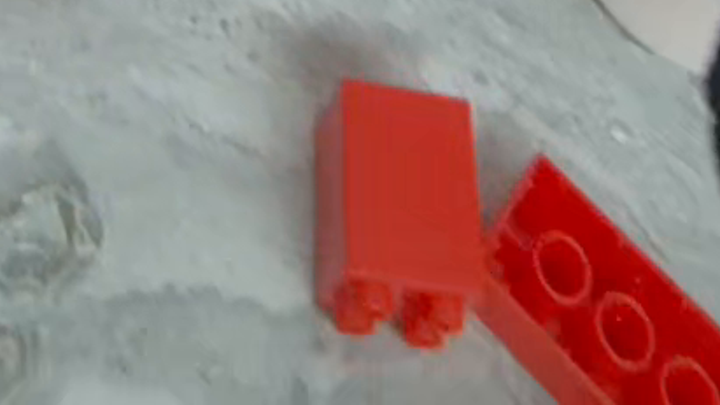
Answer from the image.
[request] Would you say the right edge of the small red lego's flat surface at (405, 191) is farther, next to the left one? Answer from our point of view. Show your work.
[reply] Normal (right, down, forward): [0.26, -0.21, -0.94]
Result: yes
